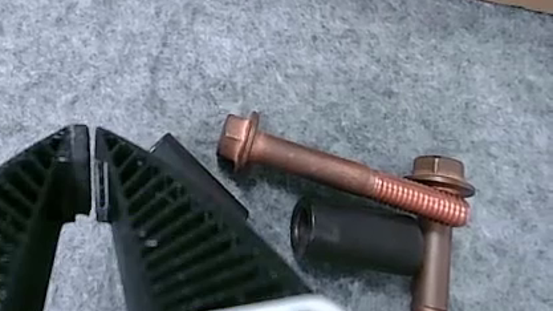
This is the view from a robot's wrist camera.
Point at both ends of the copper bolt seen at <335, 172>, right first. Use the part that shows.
<468, 214> and <221, 135>
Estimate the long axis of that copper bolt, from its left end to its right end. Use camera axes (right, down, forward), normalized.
(0.94, 0.29, 0.18)
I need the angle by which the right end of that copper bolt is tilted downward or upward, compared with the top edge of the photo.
Downward by 18 degrees
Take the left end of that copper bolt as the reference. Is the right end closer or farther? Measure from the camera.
Farther
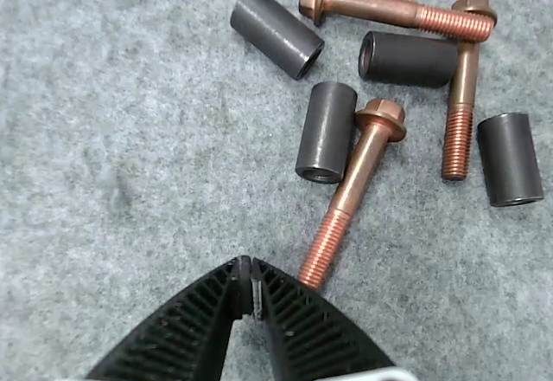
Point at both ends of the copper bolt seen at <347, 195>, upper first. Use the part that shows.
<391, 101> and <307, 285>
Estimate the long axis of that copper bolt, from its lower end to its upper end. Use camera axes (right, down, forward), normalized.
(0.42, -0.90, 0.09)
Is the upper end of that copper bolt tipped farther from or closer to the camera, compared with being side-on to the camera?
Farther from the camera
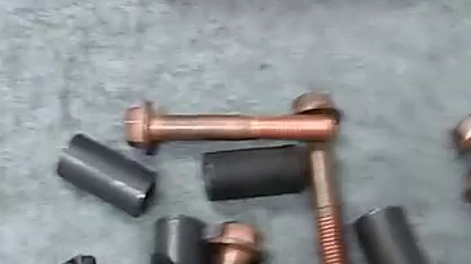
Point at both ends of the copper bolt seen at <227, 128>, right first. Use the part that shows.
<336, 128> and <125, 128>
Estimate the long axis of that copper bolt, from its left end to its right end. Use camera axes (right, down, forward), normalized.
(1.00, 0.01, -0.01)
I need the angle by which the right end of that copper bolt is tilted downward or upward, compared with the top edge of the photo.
0 degrees
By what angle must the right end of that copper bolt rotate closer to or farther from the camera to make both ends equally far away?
Turn it farther from the camera by 1 degree
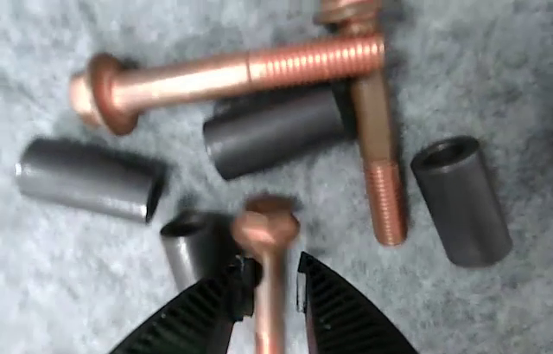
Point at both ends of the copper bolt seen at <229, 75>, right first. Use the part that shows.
<383, 48> and <71, 102>
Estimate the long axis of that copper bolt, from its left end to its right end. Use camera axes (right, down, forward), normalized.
(0.98, -0.11, -0.18)
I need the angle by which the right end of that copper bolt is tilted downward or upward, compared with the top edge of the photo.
Upward by 10 degrees
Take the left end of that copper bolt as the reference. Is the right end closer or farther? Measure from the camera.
Closer
